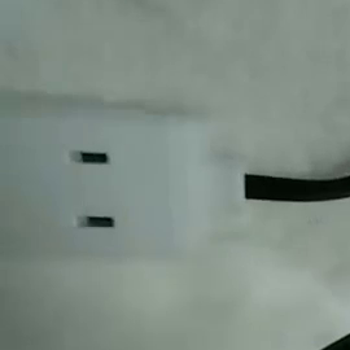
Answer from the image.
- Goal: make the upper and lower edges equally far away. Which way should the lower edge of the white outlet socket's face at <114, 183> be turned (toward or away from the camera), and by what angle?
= turn it 6 deg toward the camera
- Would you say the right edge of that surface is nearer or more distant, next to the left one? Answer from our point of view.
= nearer
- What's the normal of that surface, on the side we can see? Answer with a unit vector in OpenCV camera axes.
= (-0.33, 0.07, -0.94)
